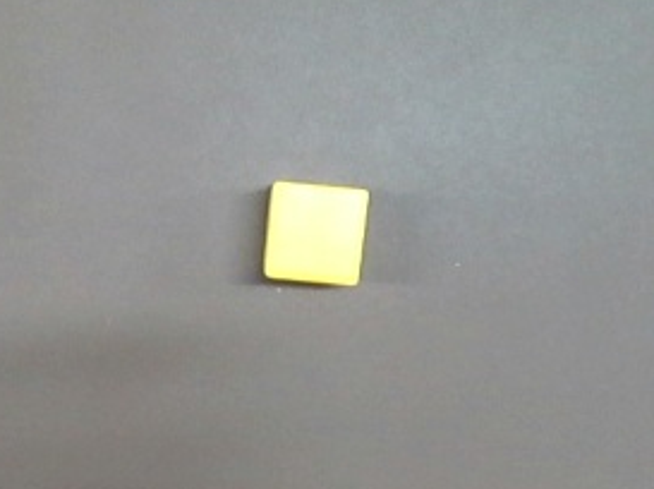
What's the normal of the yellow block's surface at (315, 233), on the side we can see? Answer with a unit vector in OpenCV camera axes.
x=0.15, y=0.01, z=-0.99

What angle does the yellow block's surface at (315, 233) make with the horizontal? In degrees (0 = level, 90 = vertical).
4°

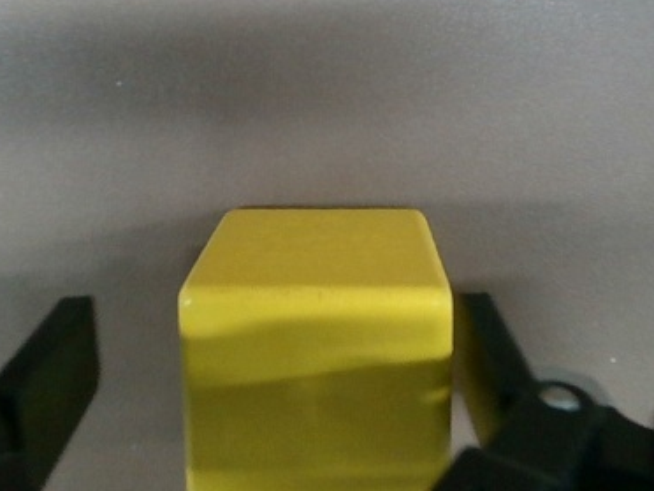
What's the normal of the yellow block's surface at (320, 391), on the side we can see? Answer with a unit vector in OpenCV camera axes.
x=-0.02, y=0.33, z=-0.94

